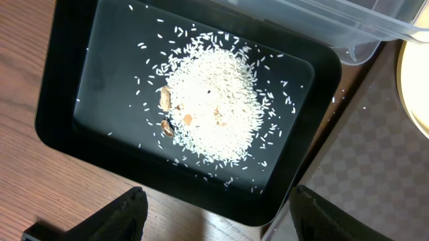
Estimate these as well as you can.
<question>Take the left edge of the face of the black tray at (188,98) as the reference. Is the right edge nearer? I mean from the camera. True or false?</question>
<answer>true</answer>
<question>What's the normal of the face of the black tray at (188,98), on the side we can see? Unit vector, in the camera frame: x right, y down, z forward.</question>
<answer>(-0.12, 0.18, -0.98)</answer>
